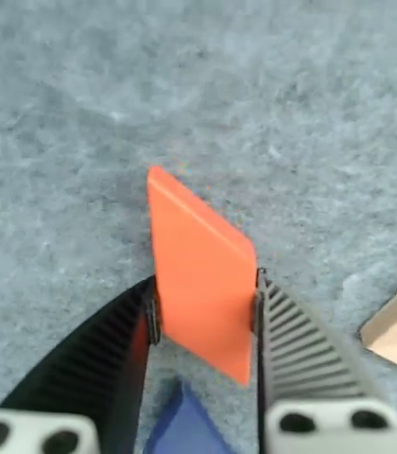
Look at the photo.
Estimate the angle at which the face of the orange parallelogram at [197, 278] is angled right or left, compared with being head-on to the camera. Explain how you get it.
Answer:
Normal (right, down, forward): x=-0.15, y=0.51, z=-0.85
Result: 11° left.
